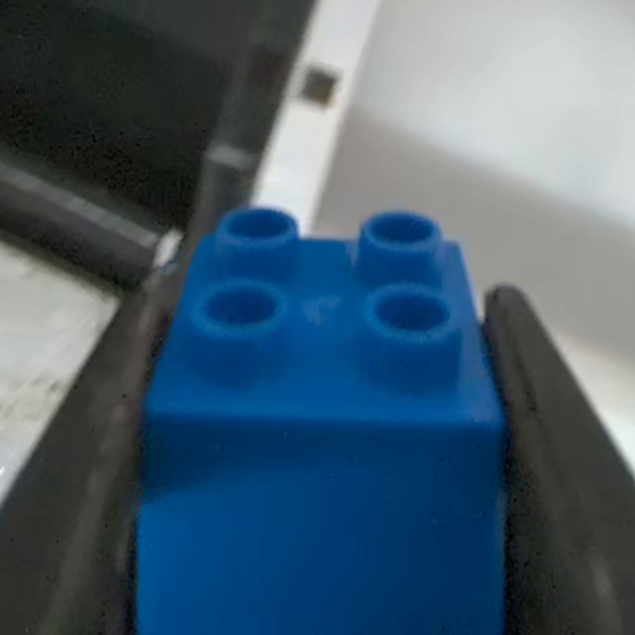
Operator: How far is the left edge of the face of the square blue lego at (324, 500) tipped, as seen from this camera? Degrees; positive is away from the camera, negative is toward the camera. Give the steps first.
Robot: Normal (right, down, forward): [0.00, 0.48, -0.88]
Result: -1
